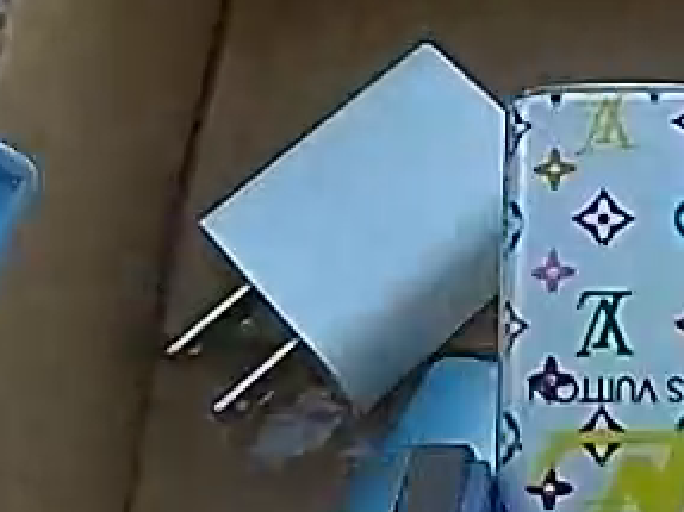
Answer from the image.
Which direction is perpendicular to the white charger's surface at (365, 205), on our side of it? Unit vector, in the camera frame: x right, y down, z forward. x=-0.23, y=-0.46, z=-0.86
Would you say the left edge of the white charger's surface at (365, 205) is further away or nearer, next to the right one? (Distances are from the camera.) further away
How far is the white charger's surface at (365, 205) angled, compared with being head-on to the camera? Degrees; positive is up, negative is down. 30
